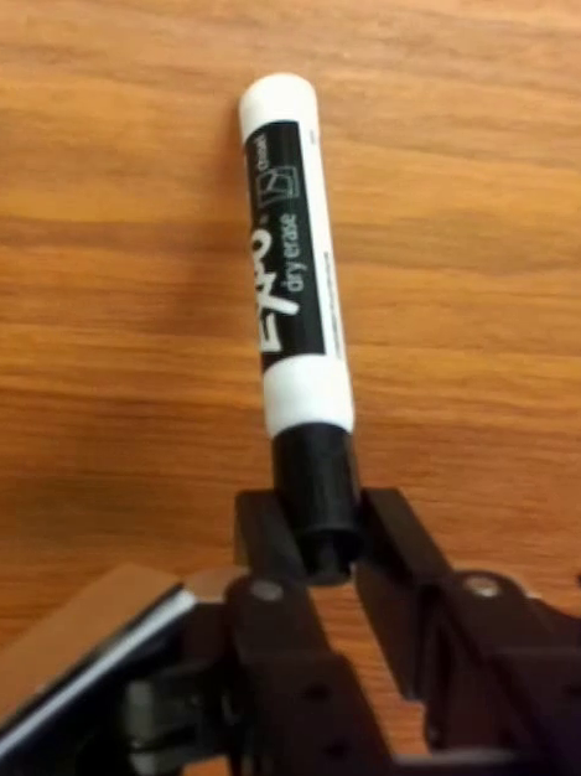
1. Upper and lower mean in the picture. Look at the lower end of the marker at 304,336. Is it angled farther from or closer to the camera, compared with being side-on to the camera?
closer to the camera
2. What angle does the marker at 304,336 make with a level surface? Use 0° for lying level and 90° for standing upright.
42 degrees
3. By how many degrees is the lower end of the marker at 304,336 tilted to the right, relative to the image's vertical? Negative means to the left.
5
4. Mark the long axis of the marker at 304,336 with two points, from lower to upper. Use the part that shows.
326,583 and 279,73
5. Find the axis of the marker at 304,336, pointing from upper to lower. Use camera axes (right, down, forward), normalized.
x=0.07, y=0.87, z=-0.49
